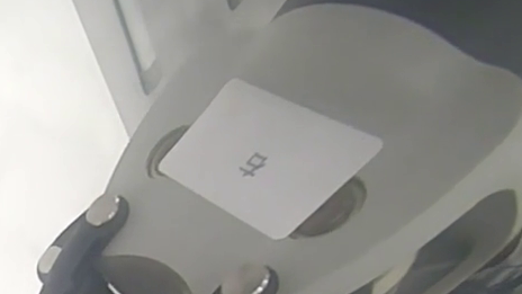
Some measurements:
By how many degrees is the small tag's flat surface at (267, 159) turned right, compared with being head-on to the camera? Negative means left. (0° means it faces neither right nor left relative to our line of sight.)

-19

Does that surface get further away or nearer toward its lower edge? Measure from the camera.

Nearer

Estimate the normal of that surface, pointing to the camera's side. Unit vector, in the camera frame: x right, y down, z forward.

[-0.27, -0.60, -0.75]

